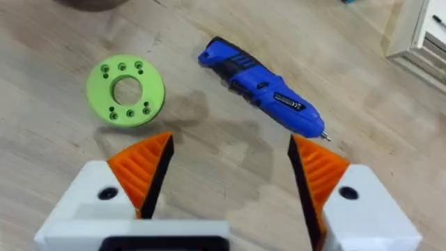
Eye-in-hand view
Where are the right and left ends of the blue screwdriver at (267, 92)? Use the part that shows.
(329, 141) and (207, 44)

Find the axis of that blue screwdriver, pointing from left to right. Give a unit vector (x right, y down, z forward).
x=0.80, y=0.58, z=0.17

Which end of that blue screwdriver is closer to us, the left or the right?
the left end

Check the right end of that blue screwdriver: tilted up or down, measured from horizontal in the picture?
down

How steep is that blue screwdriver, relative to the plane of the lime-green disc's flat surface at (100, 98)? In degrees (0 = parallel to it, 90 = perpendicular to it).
2°

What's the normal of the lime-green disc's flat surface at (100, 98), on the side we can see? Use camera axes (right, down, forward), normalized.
x=0.25, y=0.00, z=-0.97

